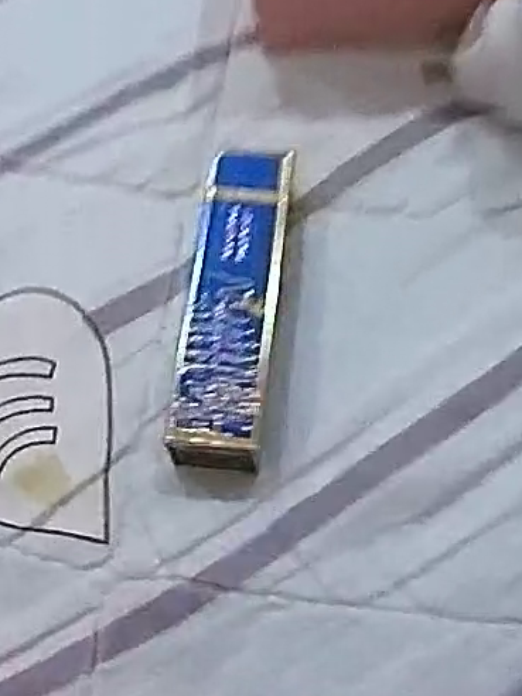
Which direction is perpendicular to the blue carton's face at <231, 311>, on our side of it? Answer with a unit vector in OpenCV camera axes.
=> (-0.09, -0.41, -0.91)
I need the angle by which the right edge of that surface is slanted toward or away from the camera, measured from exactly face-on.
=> 8° toward
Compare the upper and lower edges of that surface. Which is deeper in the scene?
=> upper
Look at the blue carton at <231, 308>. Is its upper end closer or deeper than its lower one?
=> deeper
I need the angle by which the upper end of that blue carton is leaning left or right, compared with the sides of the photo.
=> 9° right
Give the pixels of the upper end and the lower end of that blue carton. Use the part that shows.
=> <256, 146> and <207, 470>
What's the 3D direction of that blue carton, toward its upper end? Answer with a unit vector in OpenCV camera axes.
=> (0.12, -0.91, 0.40)
